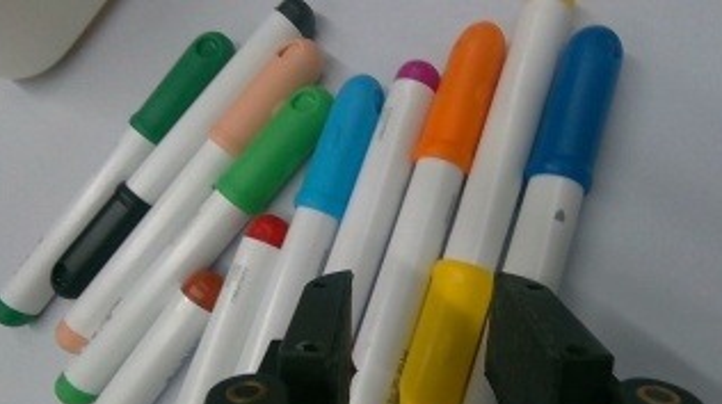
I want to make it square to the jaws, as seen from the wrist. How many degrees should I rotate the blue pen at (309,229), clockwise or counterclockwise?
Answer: Turn it 23° counterclockwise.
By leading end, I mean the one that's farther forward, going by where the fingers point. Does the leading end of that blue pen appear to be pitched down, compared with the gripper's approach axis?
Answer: No.
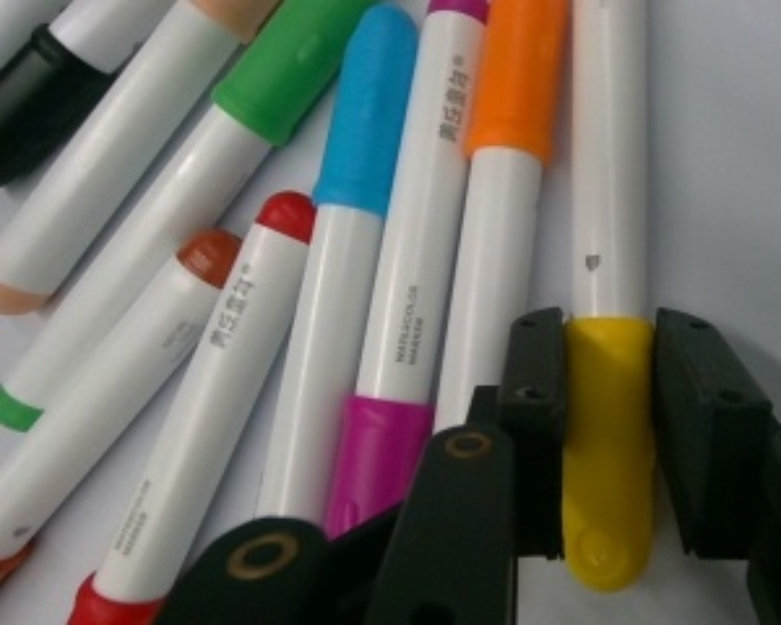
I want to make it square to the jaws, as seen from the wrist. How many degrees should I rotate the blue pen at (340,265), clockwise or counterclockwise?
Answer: Turn it 9° counterclockwise.
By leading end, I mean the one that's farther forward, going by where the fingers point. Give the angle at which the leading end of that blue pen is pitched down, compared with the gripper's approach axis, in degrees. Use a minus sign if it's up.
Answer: -64
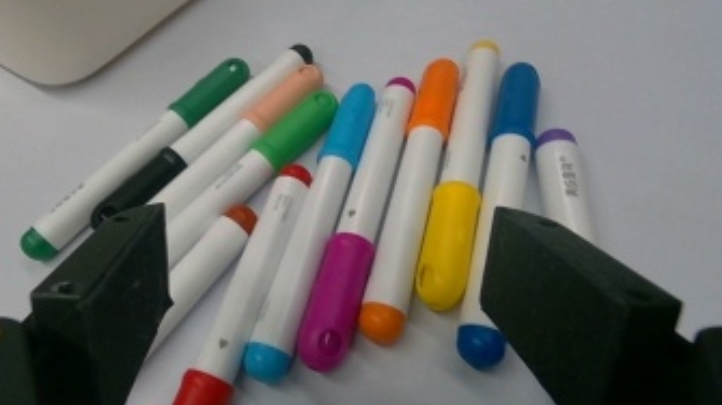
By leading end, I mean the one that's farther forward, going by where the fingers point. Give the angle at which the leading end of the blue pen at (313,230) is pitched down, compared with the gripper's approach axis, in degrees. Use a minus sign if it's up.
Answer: -40
